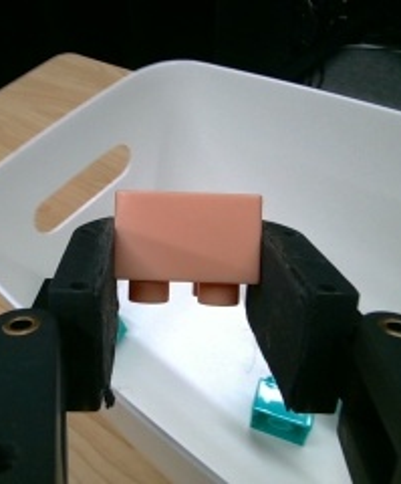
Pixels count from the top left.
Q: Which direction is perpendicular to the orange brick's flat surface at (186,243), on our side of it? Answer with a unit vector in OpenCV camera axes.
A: x=0.08, y=-0.02, z=-1.00
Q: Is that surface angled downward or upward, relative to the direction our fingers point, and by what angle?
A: 19° upward
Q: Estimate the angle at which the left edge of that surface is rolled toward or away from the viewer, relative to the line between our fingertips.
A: 2° away from the viewer
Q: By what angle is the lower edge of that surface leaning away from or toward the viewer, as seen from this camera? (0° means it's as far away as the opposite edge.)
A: 1° toward the viewer
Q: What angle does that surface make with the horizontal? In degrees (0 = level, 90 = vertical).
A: 41°
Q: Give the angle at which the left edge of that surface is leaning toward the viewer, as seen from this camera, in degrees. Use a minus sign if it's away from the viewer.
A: 3
